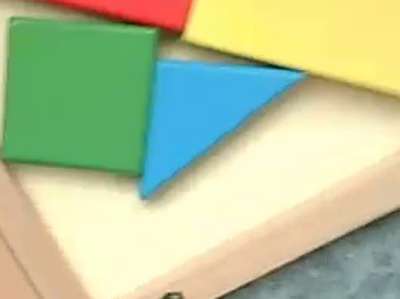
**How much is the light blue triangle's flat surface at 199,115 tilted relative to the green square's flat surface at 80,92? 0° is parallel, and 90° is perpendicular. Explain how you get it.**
Normal (right, down, forward): x=0.15, y=0.13, z=-0.98
Other normal: x=0.17, y=0.14, z=-0.98
Result: 1 deg.

